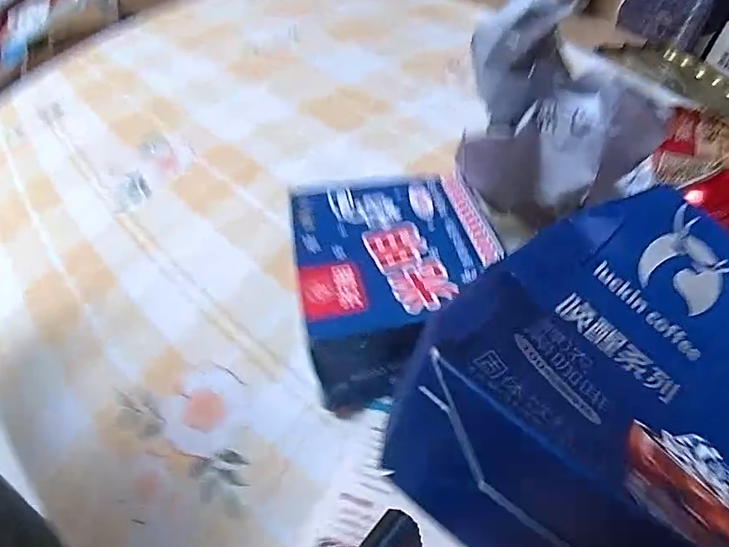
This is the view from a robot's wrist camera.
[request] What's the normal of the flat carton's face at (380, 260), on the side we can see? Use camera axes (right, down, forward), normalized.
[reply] [-0.03, -0.74, -0.68]
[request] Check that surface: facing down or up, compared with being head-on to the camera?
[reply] up
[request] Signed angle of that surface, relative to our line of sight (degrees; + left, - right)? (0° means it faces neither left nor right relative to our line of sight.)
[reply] 1
